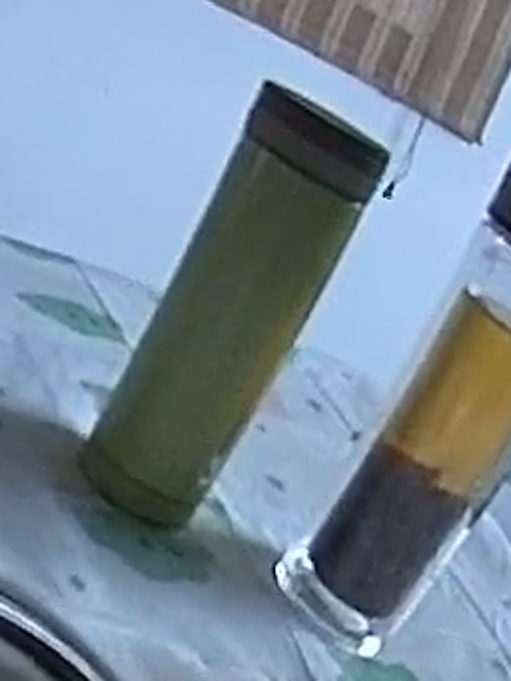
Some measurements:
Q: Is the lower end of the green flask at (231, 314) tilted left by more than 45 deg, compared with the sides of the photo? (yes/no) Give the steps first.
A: Ends: lower (122, 512); upper (328, 111)
Result: No.
